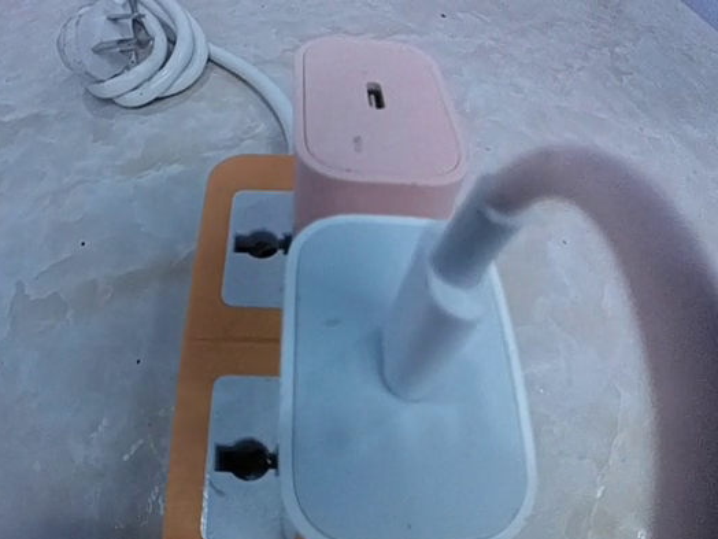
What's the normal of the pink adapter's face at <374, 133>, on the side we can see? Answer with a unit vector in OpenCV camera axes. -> x=0.09, y=-0.55, z=-0.83
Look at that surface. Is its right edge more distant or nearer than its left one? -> more distant
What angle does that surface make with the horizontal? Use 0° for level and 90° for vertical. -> 2 degrees
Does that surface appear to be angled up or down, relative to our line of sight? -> up
